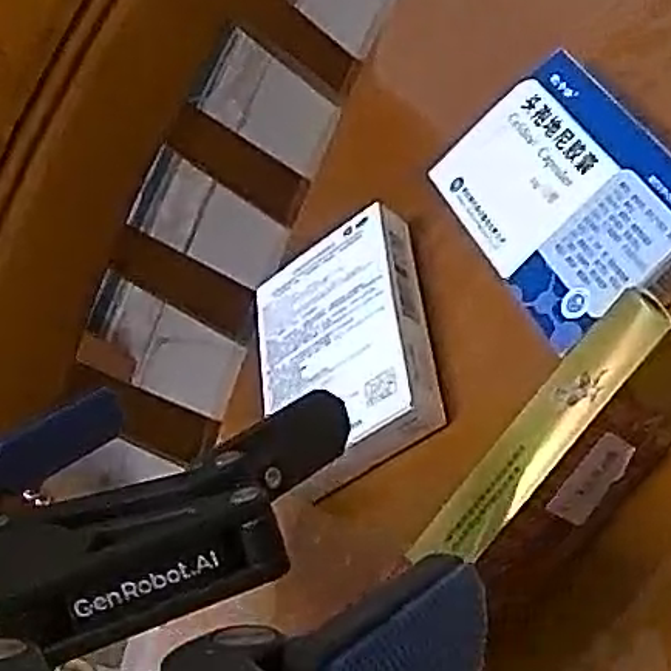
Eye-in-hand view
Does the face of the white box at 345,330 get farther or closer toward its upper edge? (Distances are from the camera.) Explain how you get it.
Normal (right, down, forward): [-0.68, -0.40, -0.62]
Result: farther
